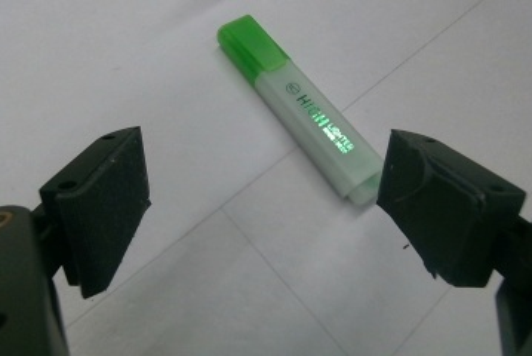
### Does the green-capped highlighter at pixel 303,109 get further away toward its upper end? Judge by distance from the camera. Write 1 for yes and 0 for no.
1

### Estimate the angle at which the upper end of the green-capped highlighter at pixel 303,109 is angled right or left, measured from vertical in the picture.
40 deg left

